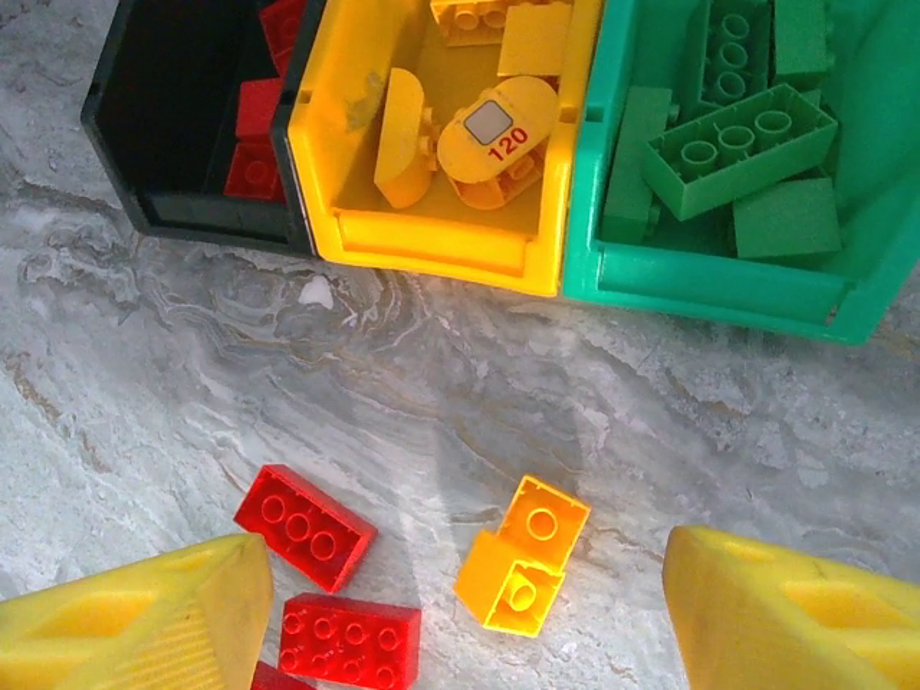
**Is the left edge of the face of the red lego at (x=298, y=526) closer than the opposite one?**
No

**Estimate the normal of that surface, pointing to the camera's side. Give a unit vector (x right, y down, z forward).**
[-0.21, -0.20, -0.96]

